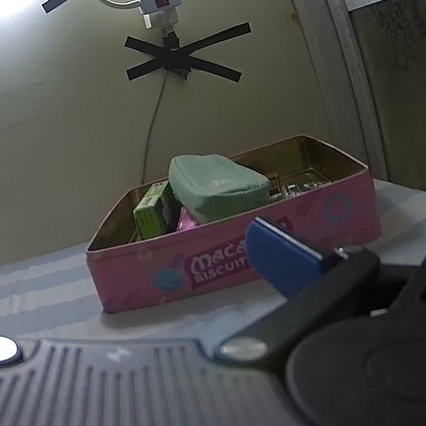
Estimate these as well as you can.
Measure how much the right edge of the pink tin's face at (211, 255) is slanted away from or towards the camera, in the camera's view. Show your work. Normal (right, down, forward): [0.03, 0.29, -0.96]
Result: 1 deg away from the camera
